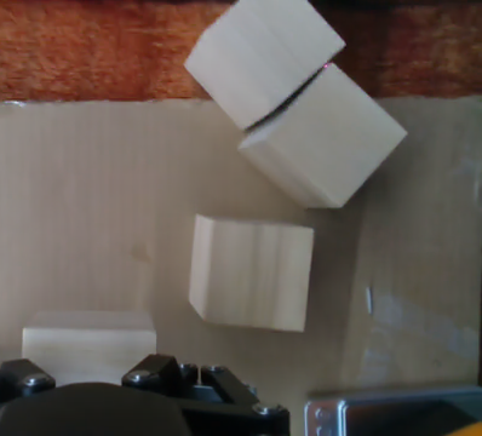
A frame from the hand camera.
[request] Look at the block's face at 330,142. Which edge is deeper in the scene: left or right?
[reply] the right edge
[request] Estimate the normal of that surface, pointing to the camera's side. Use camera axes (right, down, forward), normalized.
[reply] (0.23, 0.04, -0.97)
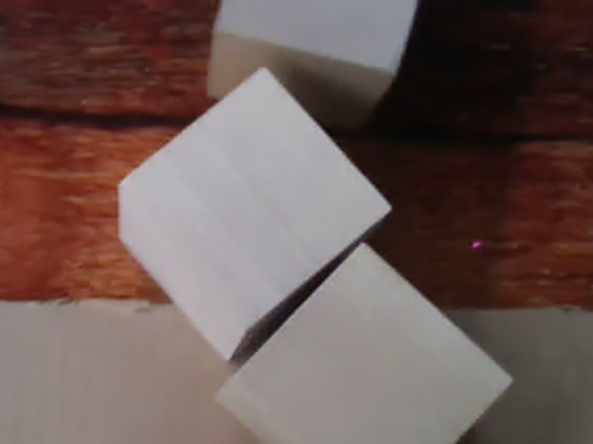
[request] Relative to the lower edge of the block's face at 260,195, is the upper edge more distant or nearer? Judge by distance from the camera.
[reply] more distant
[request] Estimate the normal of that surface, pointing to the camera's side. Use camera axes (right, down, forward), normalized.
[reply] (0.10, -0.26, -0.96)
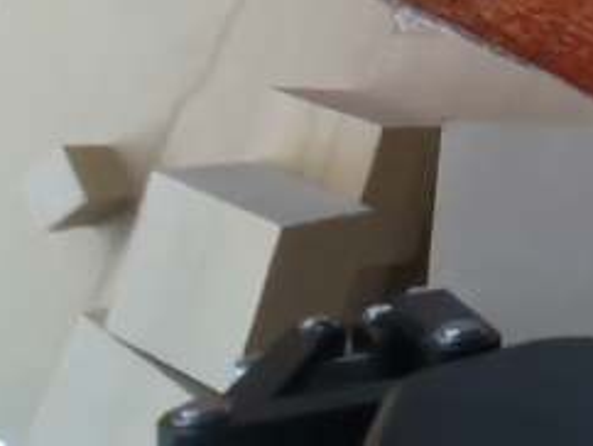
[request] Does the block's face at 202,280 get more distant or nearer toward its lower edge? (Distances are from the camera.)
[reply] more distant
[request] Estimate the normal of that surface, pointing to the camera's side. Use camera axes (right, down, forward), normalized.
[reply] (-0.59, 0.09, -0.81)
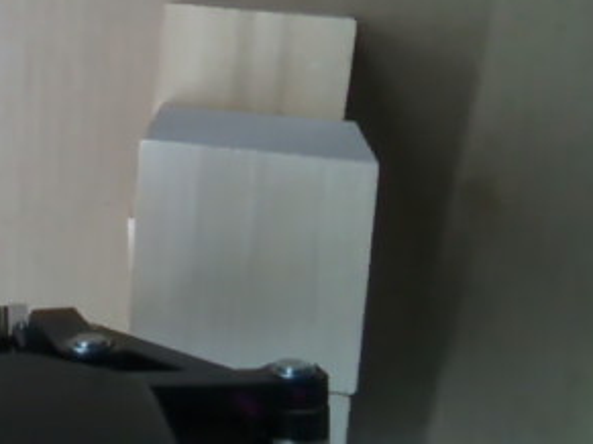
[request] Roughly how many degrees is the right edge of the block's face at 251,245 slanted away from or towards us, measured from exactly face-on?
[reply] 2 degrees towards us
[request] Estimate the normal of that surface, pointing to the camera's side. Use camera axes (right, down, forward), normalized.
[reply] (0.01, 0.25, -0.97)
